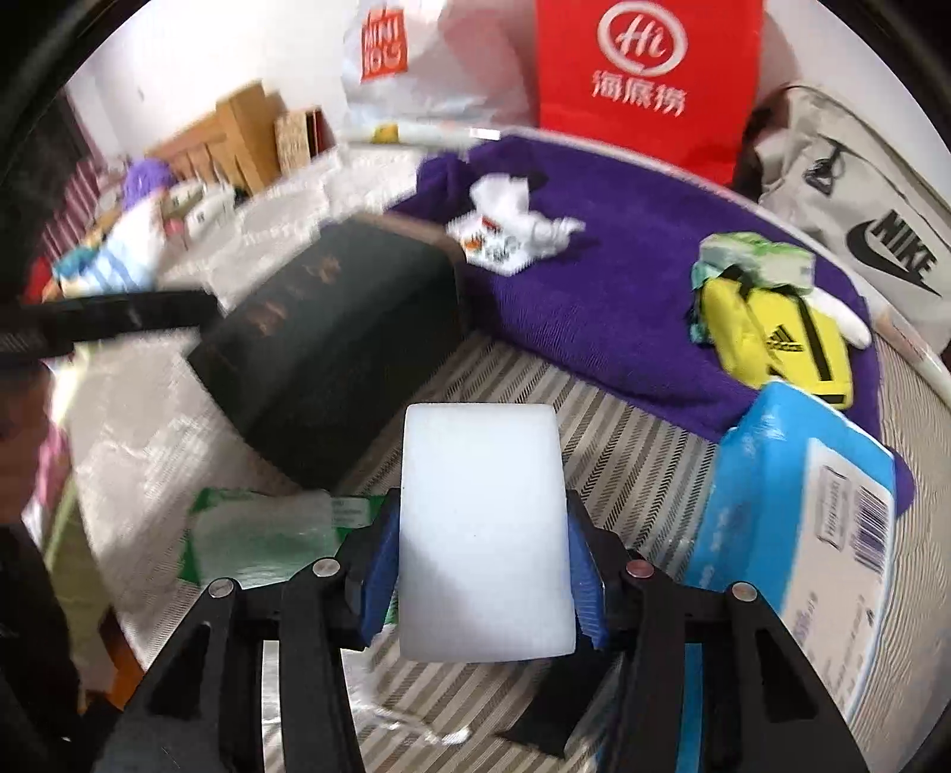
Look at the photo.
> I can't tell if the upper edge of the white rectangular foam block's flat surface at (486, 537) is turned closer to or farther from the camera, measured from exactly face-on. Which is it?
Farther from the camera
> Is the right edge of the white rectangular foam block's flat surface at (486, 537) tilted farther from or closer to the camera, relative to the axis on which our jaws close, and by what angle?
1° closer to the camera
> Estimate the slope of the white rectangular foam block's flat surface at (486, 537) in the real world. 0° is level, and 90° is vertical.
2°
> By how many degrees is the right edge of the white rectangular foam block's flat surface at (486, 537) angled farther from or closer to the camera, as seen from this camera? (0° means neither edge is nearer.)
0°
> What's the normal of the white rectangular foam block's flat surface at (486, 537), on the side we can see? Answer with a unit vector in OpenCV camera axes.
(-0.03, -0.55, -0.84)
